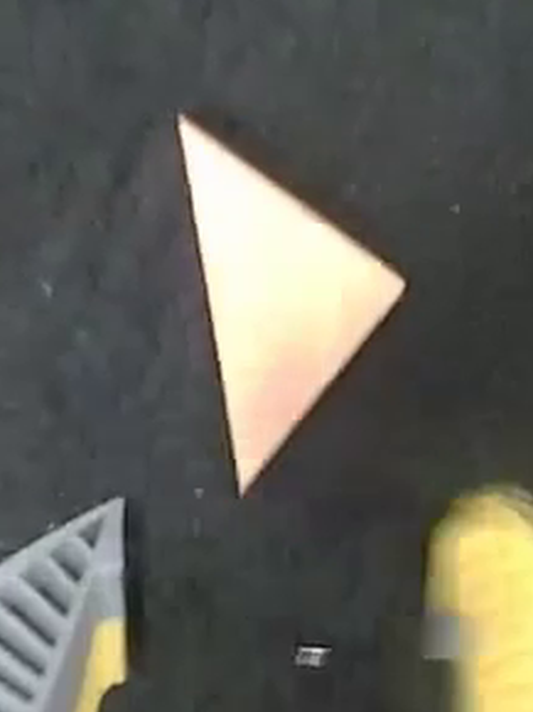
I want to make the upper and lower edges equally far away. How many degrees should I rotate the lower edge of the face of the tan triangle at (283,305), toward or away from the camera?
turn it toward the camera by 15°
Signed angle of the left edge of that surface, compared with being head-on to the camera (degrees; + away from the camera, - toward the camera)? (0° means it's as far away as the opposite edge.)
-3
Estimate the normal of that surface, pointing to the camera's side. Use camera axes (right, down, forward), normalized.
(0.03, 0.30, -0.95)
